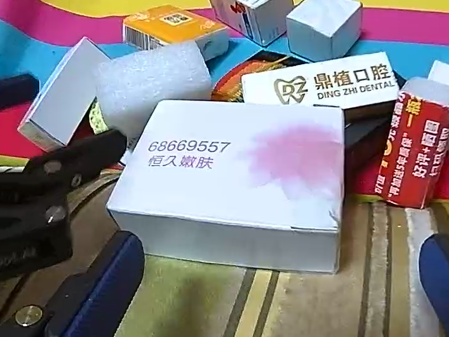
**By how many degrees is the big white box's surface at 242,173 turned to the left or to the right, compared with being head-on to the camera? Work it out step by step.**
Normal (right, down, forward): (-0.14, -0.65, -0.75)
Result: 8 deg left

